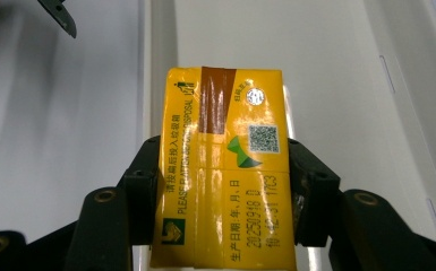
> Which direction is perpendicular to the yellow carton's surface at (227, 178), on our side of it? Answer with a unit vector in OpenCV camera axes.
x=0.07, y=-0.31, z=-0.95
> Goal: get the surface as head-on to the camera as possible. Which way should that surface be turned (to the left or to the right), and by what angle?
Turn it left by 6°
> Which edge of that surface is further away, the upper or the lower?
Upper
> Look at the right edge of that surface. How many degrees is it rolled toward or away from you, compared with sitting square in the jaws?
Toward by 1°
